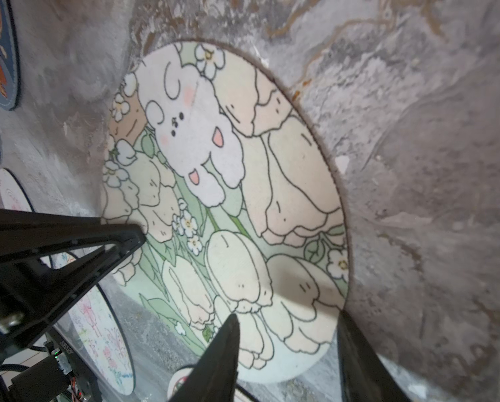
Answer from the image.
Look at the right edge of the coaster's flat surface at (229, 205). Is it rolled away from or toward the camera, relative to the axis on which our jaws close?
Toward.
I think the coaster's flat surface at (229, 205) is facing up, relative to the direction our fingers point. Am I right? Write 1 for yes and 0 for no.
1
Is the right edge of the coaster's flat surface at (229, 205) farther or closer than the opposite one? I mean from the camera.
Closer.
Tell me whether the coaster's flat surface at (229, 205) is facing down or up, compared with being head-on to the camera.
Down.
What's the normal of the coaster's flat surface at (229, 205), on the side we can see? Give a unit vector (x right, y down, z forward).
x=-0.63, y=0.25, z=-0.73
